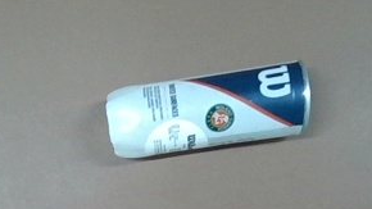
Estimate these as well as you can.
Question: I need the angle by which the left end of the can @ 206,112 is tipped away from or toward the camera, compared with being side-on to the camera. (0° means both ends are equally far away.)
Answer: 3 degrees toward.

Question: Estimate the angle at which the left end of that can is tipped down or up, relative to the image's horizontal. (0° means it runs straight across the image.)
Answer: 9 degrees down.

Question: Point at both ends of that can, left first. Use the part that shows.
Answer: 108,128 and 310,97

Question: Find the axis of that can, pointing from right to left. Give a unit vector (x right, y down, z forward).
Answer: x=-0.99, y=0.13, z=-0.02

